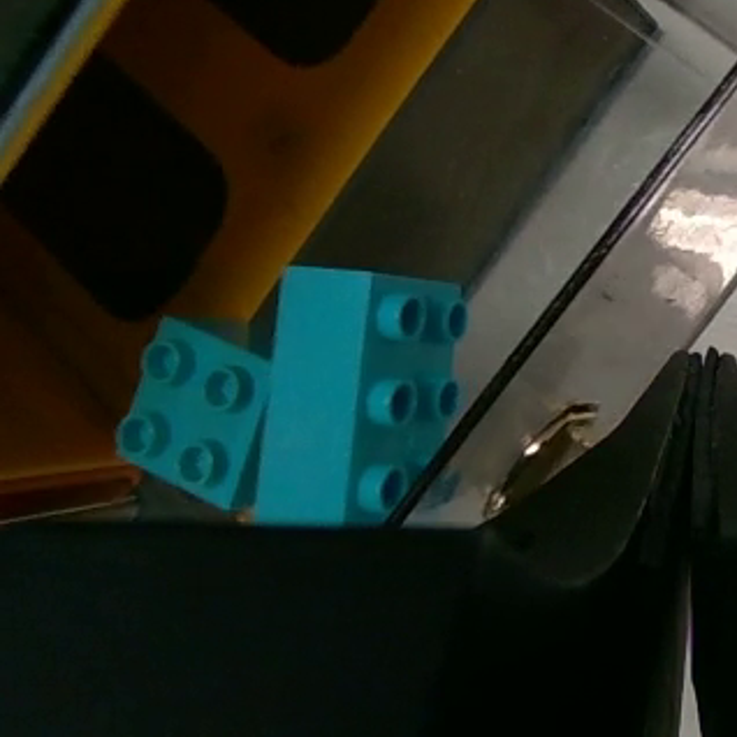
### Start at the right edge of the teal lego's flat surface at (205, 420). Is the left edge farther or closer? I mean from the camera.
Farther

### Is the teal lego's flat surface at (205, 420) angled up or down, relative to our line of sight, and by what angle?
0 degrees

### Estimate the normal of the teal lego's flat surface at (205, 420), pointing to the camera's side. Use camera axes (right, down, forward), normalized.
[-0.57, -0.04, -0.82]

